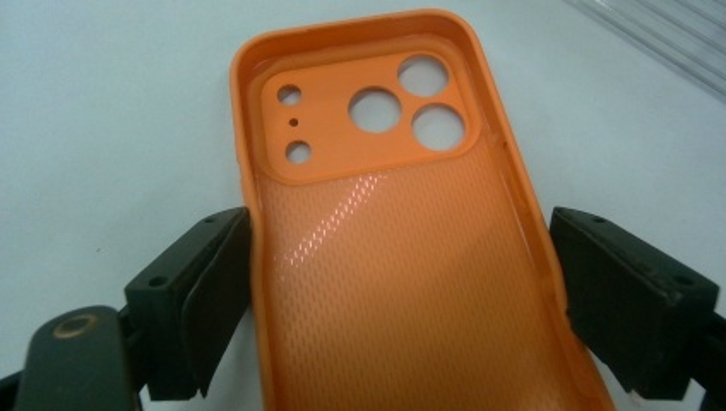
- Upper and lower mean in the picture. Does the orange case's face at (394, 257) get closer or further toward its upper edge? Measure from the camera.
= Further.
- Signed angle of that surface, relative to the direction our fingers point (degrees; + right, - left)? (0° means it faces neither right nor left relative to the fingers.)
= -1
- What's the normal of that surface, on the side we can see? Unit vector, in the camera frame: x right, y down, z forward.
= x=-0.01, y=-0.33, z=-0.94
